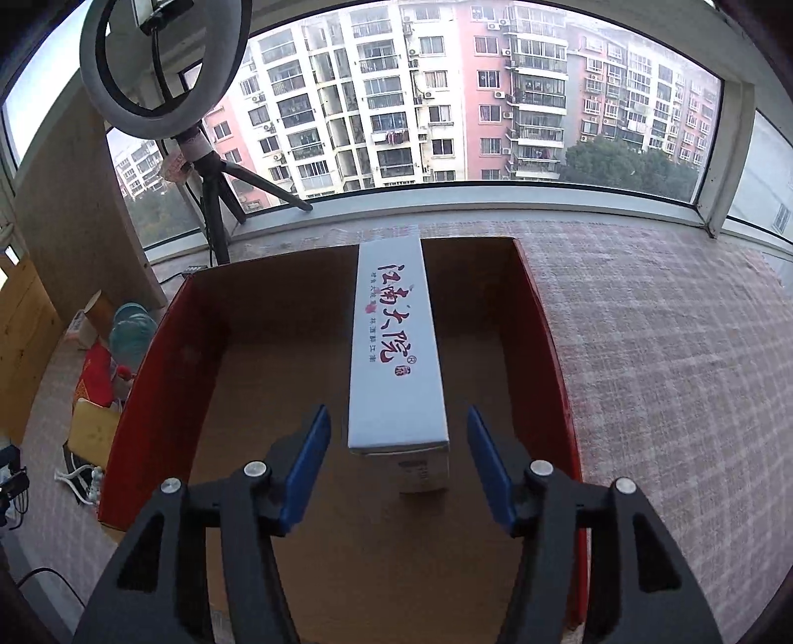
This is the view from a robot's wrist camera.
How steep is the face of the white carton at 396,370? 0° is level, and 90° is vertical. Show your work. Normal (right, down, forward): x=-0.11, y=-0.59, z=-0.80
Up: x=-0.14, y=-0.62, z=-0.77
Result: 3°
